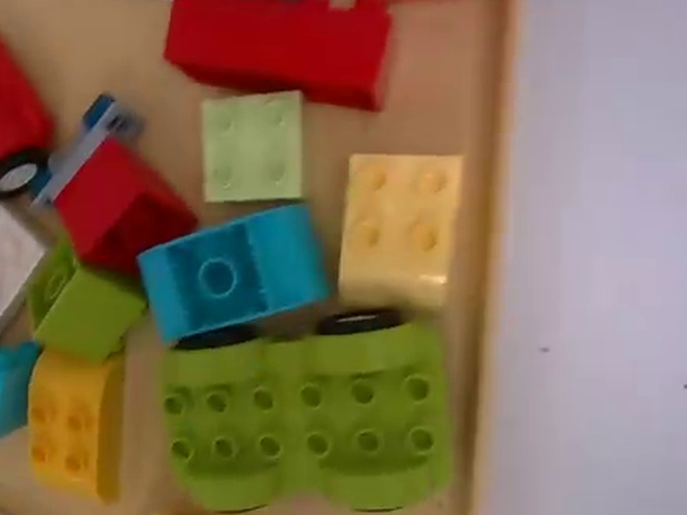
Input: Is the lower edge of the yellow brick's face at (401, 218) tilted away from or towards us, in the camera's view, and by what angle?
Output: towards by 4°
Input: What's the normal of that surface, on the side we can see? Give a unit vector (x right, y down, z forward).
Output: [-0.14, -0.02, -0.99]
